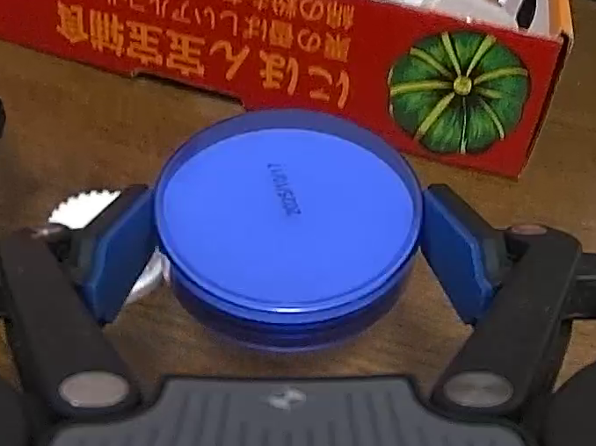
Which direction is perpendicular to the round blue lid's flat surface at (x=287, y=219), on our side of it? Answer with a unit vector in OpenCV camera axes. (0.07, -0.62, -0.78)
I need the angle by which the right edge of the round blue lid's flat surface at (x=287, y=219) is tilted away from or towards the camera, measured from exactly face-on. 4° away from the camera.
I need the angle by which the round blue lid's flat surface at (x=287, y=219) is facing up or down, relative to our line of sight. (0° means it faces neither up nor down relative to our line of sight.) 38° up.
